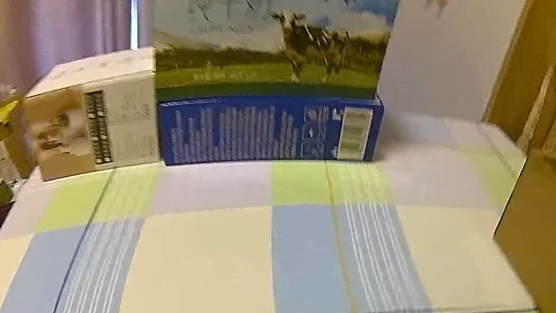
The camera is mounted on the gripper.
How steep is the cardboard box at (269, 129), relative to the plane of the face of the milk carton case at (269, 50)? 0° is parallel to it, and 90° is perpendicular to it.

1 deg.

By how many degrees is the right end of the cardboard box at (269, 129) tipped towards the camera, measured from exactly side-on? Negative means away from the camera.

-1

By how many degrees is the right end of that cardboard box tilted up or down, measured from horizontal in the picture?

Up by 2 deg.

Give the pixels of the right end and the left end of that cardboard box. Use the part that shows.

(382, 130) and (158, 139)

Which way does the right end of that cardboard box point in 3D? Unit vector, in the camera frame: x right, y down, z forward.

(1.00, -0.01, 0.03)

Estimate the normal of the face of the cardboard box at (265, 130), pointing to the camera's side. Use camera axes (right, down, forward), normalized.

(0.03, 0.46, -0.88)

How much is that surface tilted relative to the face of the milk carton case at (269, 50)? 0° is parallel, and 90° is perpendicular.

2 deg.

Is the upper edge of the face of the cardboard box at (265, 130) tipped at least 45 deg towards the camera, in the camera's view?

No.

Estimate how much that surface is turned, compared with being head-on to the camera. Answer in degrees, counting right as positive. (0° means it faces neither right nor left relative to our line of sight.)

0

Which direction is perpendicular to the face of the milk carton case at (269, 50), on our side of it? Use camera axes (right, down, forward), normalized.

(0.05, 0.48, -0.87)

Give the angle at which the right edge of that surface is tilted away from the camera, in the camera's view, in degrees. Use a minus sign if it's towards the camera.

1

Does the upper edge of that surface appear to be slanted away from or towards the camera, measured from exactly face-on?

Towards.

